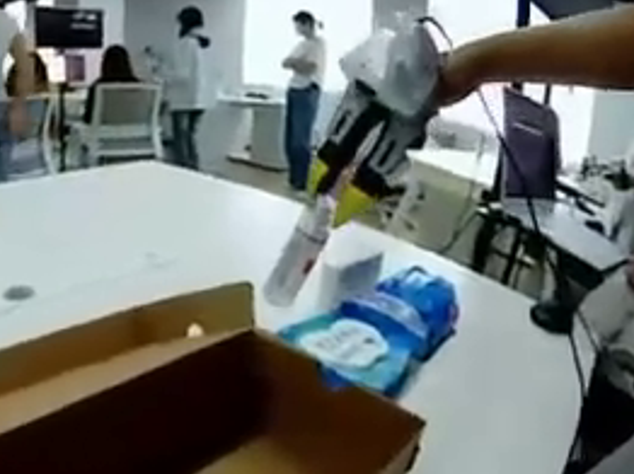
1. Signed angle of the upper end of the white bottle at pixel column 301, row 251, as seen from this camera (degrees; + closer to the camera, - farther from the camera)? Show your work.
Ends: upper column 328, row 197; lower column 273, row 306
Axis, lower to upper (right, down, forward): x=0.46, y=-0.86, z=-0.22
Result: 16
